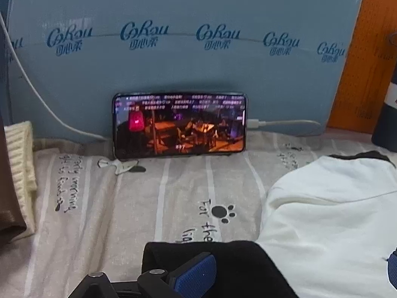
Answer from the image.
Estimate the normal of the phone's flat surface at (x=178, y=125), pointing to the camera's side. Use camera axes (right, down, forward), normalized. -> x=0.20, y=0.08, z=-0.98
